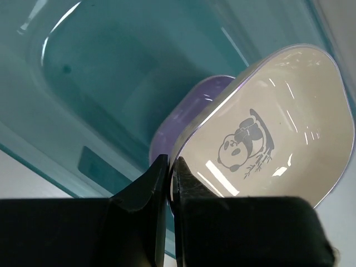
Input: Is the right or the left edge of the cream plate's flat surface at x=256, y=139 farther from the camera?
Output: Right
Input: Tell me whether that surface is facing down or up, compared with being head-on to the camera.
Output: Down
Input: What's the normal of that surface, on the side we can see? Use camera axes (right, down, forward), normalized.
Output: [0.27, 0.24, -0.93]
